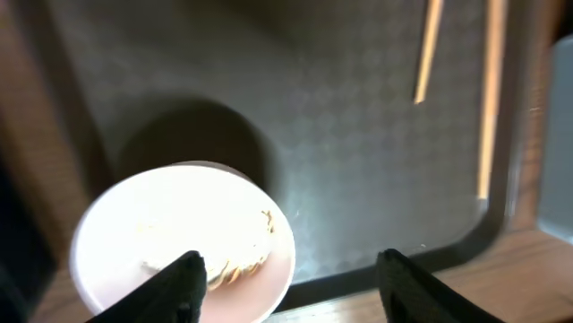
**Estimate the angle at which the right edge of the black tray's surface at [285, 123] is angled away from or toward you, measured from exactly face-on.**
8° away

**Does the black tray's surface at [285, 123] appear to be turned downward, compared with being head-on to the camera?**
Yes

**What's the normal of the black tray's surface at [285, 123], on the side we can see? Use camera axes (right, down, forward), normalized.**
[0.14, 0.29, -0.95]

